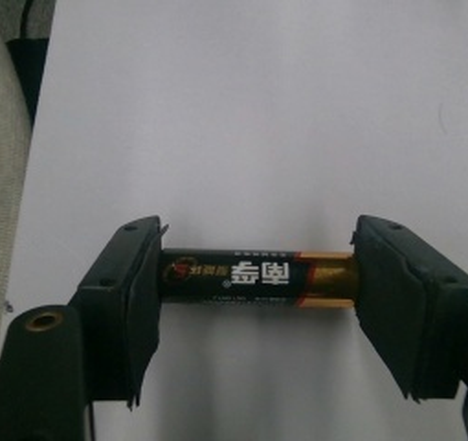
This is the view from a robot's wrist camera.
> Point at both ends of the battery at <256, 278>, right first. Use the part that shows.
<356, 282> and <159, 275>
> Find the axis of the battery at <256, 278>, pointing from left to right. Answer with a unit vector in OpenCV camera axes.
[1.00, 0.03, 0.02]
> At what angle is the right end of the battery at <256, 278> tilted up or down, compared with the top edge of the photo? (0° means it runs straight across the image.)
2° down
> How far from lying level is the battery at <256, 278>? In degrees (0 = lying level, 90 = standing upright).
0°
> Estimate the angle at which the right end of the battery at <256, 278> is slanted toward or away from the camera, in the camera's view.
5° away
